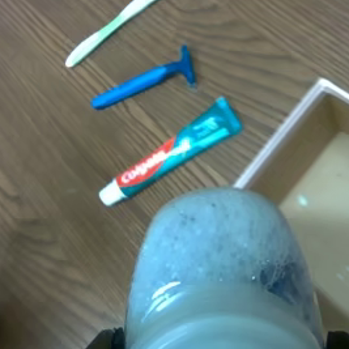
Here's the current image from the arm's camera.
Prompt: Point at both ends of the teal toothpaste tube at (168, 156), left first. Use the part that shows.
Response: (102, 201) and (234, 112)

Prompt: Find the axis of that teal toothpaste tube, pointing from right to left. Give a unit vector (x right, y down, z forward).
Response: x=-0.81, y=0.54, z=0.21

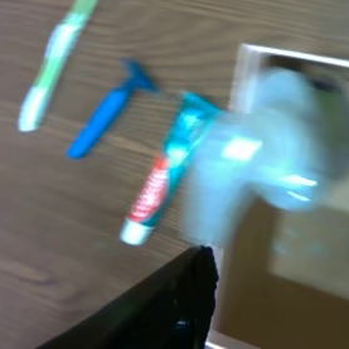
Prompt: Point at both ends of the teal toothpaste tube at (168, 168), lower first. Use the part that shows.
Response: (130, 244) and (204, 98)

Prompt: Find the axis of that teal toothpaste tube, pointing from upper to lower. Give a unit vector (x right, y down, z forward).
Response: x=-0.40, y=0.85, z=0.35

